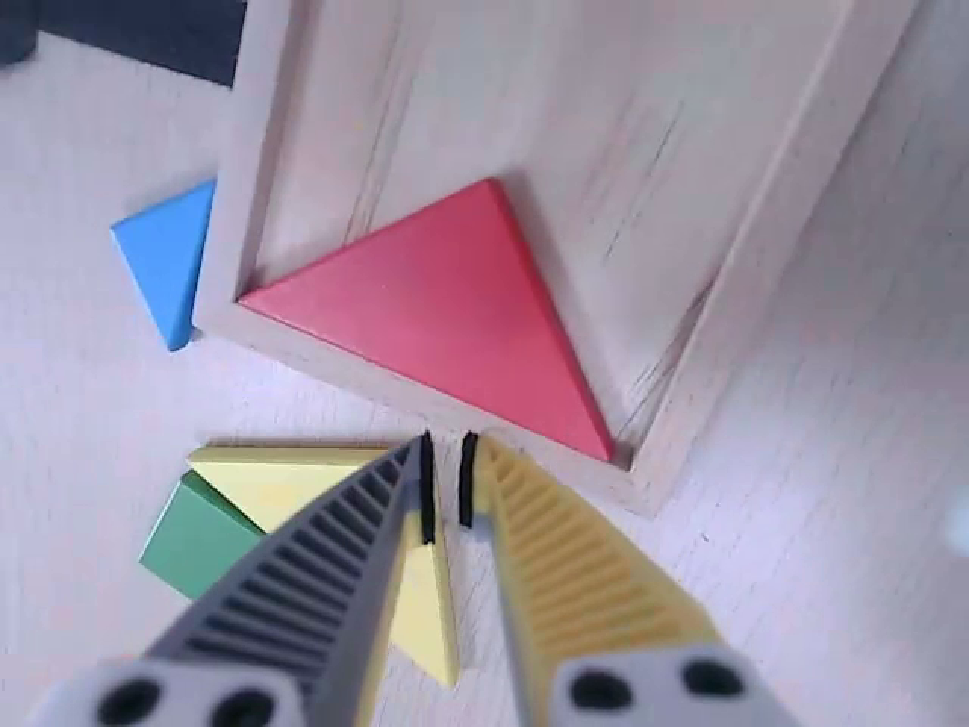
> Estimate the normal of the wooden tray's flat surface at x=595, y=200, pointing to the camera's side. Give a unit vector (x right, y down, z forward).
x=-0.19, y=0.28, z=-0.94
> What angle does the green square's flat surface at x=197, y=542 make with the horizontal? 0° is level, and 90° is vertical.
1 degree
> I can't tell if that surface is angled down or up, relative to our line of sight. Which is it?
Down
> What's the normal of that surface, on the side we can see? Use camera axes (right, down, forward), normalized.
x=-0.20, y=0.30, z=-0.93
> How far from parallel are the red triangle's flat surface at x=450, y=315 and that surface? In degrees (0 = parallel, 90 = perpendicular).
2 degrees
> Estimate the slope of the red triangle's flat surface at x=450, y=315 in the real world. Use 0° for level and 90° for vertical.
1 degree
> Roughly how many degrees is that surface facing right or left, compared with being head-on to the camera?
16 degrees left
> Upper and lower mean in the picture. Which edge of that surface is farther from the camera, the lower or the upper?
Lower
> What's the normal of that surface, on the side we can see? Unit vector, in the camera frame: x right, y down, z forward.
x=-0.22, y=0.33, z=-0.92
